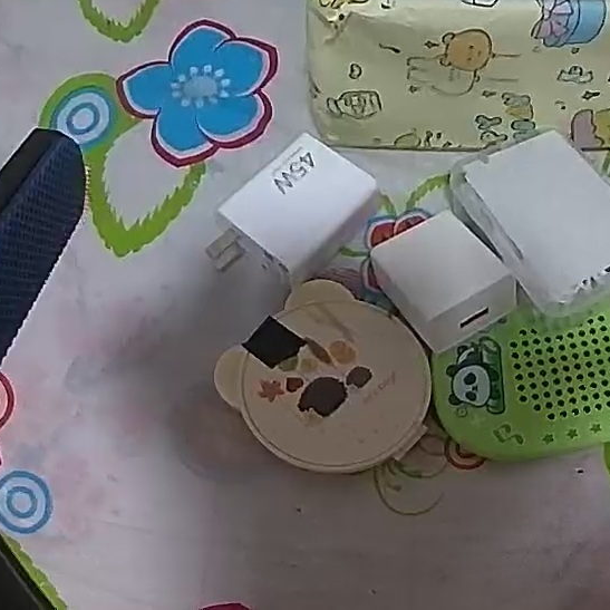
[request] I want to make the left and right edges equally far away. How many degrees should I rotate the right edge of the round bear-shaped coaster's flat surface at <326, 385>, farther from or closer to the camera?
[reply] Turn it farther from the camera by 5°.
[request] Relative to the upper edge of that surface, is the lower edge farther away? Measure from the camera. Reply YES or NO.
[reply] NO
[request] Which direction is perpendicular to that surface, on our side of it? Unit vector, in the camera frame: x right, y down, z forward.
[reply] (-0.10, -0.37, -0.92)
